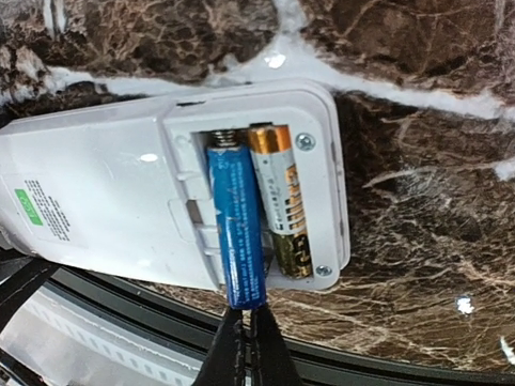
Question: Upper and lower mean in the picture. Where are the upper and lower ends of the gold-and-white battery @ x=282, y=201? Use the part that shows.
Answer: x=266, y=124 and x=298, y=278

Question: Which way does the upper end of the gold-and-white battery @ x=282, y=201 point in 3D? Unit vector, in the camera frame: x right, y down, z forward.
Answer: [-0.21, -0.81, -0.54]

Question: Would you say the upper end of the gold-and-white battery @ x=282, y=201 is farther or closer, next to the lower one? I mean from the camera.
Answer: closer

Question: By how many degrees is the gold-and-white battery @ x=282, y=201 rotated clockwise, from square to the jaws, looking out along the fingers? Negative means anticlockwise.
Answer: -12

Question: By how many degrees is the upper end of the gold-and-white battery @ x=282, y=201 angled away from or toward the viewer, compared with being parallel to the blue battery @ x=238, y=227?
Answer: 11 deg toward

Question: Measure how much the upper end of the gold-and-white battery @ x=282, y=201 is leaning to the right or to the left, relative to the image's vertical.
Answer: 12 deg left

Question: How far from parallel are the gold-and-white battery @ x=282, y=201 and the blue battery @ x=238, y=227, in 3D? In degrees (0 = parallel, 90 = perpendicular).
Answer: 13 deg

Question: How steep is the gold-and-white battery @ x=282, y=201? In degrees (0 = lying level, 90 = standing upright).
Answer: 3 deg

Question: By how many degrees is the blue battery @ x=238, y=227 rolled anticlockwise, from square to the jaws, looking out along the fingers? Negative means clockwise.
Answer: 6

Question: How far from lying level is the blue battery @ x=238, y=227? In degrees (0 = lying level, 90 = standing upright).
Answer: 15 deg

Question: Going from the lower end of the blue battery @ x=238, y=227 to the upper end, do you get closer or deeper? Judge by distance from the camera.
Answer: closer

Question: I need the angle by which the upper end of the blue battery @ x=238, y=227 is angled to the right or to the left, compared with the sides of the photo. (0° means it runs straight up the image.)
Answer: 7 deg left

